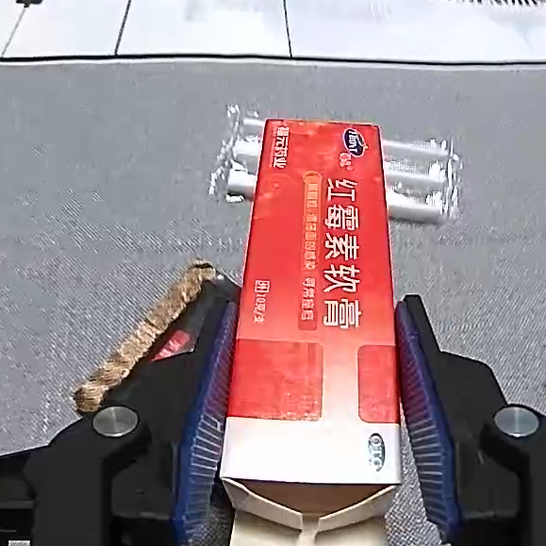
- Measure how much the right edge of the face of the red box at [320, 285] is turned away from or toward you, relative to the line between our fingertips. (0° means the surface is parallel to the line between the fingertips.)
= Away by 1°.
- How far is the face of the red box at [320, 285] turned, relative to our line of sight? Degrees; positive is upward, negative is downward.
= 37
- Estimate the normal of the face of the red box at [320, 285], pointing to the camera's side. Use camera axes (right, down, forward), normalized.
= [-0.02, -0.61, -0.79]
